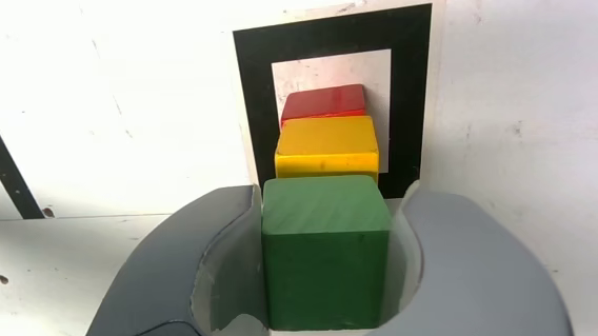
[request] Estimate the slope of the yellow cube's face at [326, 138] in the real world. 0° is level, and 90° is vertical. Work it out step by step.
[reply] Normal (right, down, forward): [-0.08, -0.88, -0.47]
Up: [-0.07, 0.45, -0.89]
Result: 88 degrees.
